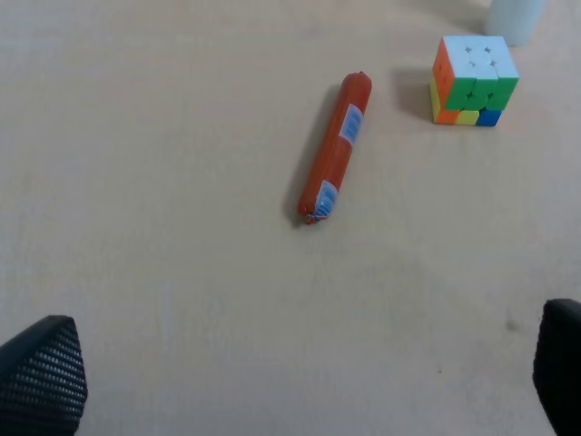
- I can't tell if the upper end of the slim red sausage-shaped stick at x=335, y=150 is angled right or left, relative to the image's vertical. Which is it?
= right
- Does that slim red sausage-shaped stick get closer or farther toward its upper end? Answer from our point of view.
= farther
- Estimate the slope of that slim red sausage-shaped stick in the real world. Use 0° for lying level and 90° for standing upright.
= 3°
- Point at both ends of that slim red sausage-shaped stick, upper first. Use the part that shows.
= x=361, y=72 and x=311, y=224
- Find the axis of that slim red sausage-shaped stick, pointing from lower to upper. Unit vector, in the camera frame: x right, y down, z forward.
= [0.28, -0.80, 0.53]
